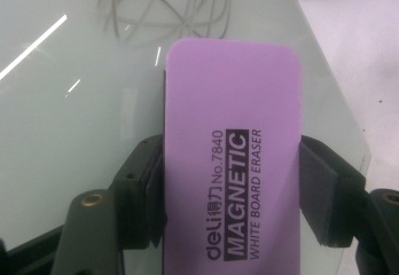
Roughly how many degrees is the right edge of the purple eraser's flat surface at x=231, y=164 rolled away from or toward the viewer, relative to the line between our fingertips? Away by 7°
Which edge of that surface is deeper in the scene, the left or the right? Right
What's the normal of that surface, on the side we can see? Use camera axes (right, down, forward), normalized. [0.11, -0.07, -0.99]
